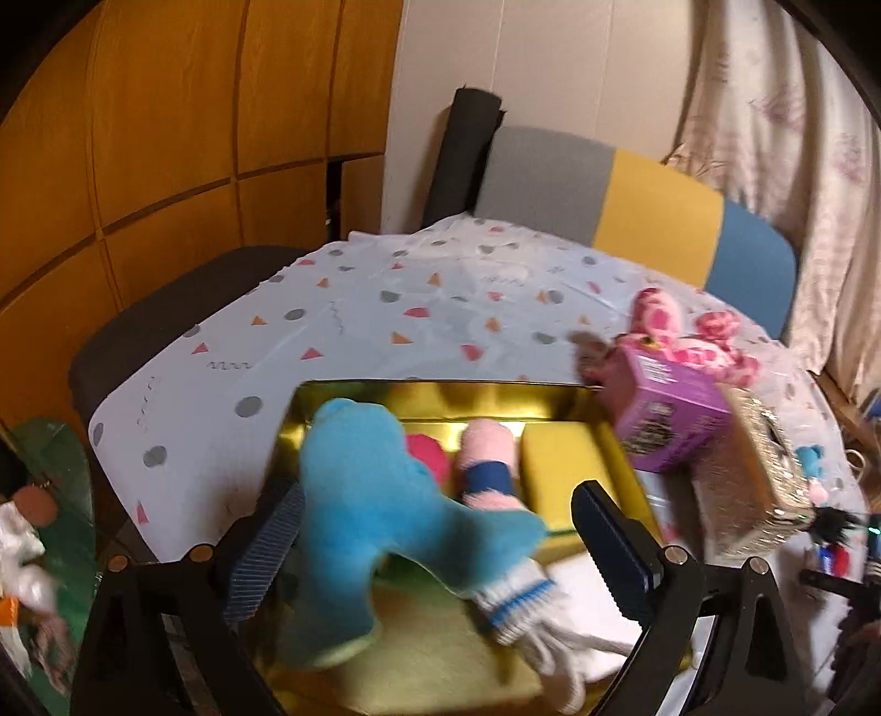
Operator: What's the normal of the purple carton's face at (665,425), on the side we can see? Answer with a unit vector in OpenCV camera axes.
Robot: x=-0.17, y=0.57, z=-0.81
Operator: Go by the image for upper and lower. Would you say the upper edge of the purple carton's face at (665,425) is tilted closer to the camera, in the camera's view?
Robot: Yep.
